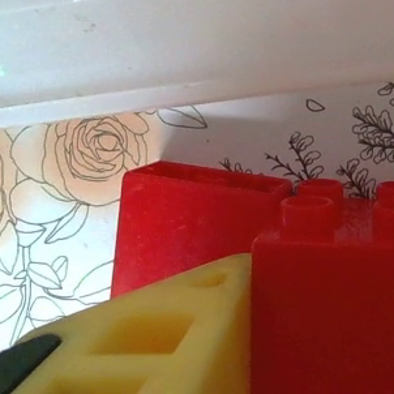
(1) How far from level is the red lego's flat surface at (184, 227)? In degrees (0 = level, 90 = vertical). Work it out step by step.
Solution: Normal (right, down, forward): (-0.39, 0.14, -0.91)
Up: (-0.38, 0.25, -0.89)
Result: 6°
